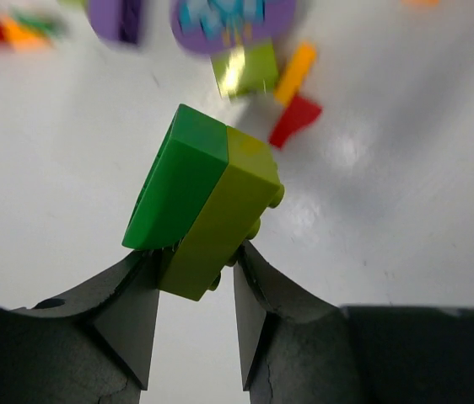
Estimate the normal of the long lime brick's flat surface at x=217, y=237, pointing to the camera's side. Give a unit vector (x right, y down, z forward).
x=0.04, y=0.60, z=-0.80
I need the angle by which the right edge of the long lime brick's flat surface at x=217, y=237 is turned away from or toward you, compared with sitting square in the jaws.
0°.
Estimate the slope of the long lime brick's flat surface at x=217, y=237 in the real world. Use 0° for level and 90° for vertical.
19°.
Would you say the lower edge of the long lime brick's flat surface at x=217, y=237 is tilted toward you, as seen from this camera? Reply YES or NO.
NO
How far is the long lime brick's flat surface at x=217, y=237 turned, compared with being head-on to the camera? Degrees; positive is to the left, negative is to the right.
0
